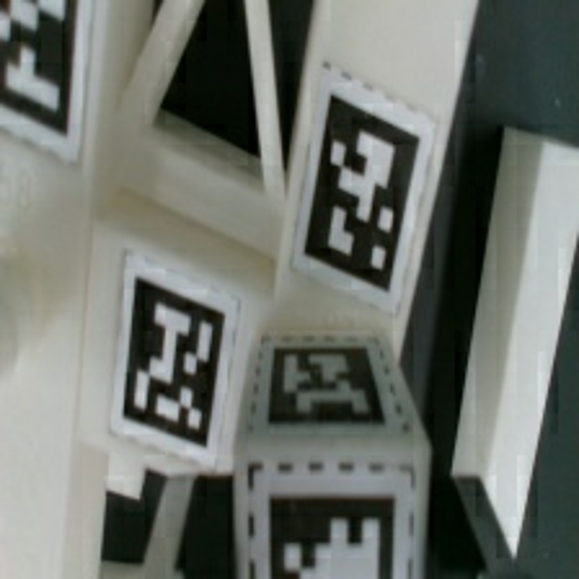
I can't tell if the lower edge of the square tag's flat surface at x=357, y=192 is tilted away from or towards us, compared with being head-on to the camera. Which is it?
away

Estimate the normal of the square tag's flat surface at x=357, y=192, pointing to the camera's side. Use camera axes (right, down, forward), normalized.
x=0.03, y=0.30, z=-0.95

